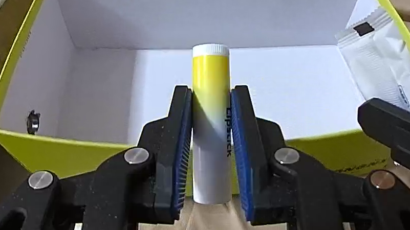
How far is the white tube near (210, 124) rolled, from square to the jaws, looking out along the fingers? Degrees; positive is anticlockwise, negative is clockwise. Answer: 1
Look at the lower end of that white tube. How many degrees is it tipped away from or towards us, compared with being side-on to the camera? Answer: 10 deg away from us
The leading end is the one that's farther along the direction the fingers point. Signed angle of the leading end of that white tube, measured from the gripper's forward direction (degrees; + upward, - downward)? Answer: 64
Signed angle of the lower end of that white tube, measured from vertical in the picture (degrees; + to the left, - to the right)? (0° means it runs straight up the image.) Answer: -1
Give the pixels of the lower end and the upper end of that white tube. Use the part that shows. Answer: (211, 204) and (209, 44)
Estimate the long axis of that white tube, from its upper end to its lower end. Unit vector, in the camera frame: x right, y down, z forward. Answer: [0.01, 0.99, 0.13]
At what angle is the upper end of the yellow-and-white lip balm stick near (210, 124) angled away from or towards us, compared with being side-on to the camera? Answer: 10 deg towards us
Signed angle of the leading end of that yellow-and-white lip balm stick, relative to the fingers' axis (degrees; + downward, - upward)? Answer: -64
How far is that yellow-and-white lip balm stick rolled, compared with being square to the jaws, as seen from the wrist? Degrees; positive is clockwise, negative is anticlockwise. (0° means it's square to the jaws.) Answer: -1
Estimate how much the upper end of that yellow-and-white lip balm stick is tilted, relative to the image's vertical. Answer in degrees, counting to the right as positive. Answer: -1
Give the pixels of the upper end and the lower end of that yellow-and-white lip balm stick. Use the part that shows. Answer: (210, 43) and (212, 205)
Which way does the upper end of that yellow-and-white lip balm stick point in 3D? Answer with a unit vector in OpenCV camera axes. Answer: [-0.01, -0.99, -0.14]
